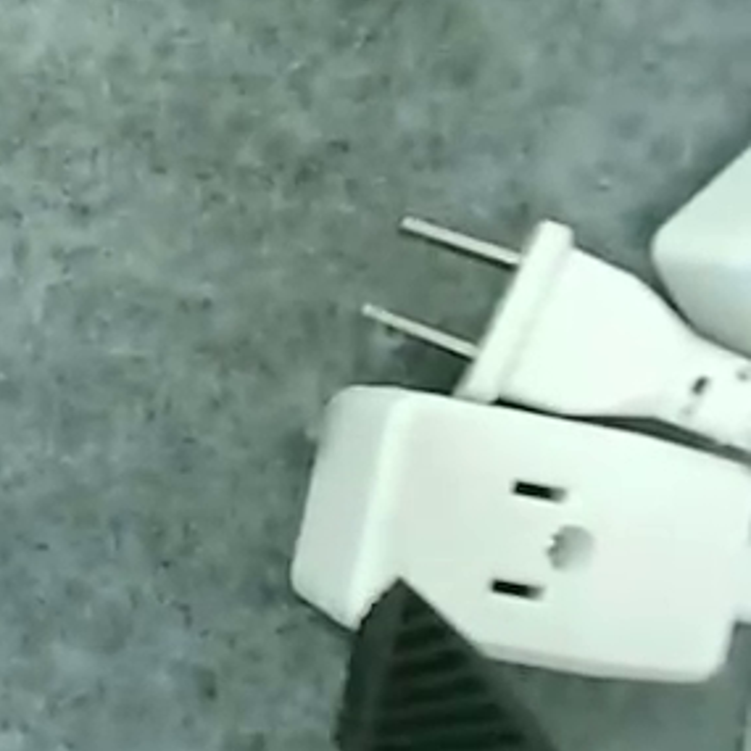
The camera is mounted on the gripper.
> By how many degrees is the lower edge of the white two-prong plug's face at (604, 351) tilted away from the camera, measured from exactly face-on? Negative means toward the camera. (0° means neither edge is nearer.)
-3
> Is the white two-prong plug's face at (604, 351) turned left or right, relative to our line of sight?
Right
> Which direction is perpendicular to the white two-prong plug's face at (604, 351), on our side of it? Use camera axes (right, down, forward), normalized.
[0.20, -0.04, -0.98]
